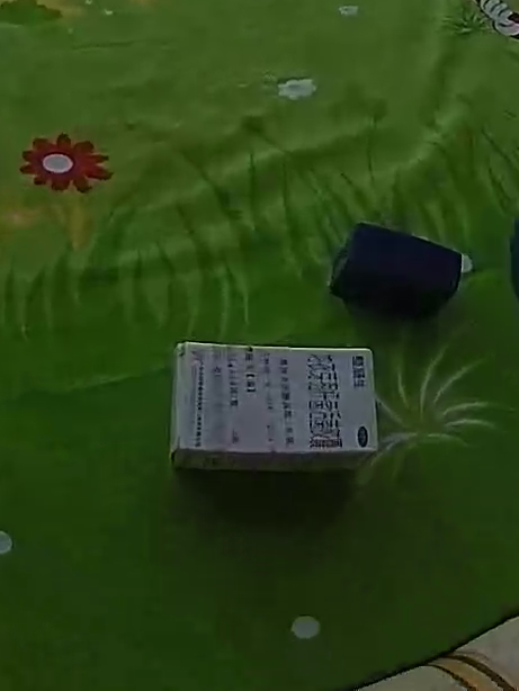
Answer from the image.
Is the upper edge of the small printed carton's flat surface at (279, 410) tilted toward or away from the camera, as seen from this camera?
away
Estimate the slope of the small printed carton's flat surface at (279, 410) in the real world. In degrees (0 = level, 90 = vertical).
1 degree
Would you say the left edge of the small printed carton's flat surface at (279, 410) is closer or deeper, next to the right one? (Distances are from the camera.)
closer
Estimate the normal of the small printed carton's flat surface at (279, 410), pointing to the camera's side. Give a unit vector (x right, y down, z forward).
[0.14, -0.32, -0.94]
